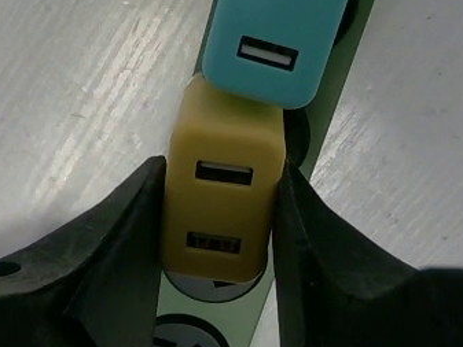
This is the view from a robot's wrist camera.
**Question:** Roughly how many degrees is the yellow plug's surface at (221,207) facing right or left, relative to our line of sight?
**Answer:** 3 degrees left

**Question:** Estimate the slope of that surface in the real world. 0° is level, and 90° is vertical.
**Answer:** 3 degrees

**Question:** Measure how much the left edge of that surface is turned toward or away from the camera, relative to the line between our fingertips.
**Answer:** 1 degree away

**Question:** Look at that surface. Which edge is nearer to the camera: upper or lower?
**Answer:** Upper

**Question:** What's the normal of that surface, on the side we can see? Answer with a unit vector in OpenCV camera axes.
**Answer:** [-0.04, 0.43, -0.90]

